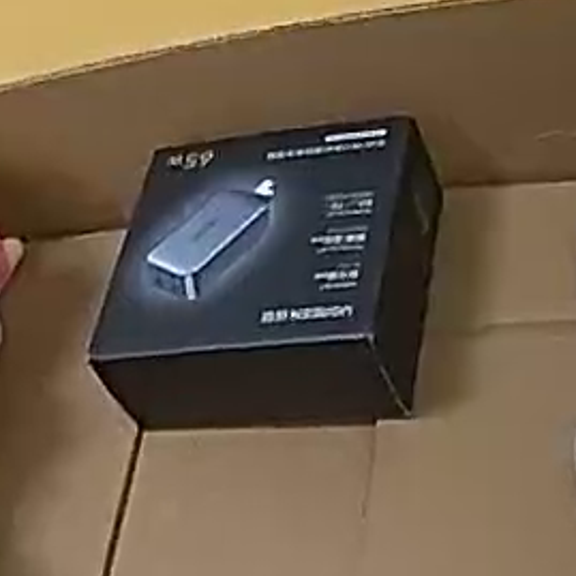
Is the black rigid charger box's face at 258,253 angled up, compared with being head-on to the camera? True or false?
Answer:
True
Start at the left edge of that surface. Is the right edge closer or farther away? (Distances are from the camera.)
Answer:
Closer
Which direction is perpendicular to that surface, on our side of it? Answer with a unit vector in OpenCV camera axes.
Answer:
[-0.33, -0.61, -0.72]
